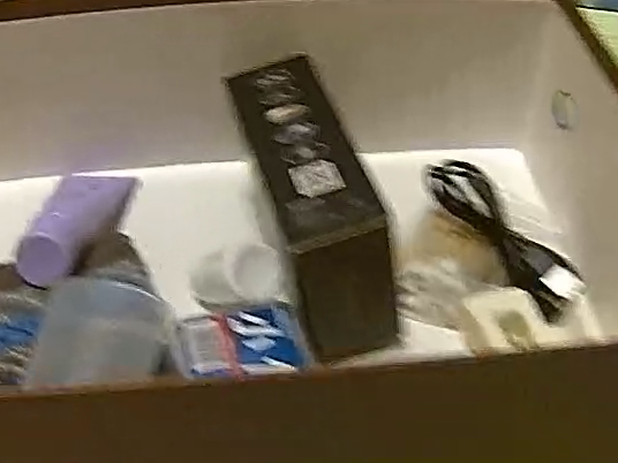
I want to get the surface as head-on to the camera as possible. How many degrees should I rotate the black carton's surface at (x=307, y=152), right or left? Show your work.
Normal (right, down, forward): [-0.11, -0.69, -0.71]
Result: turn it 10° right
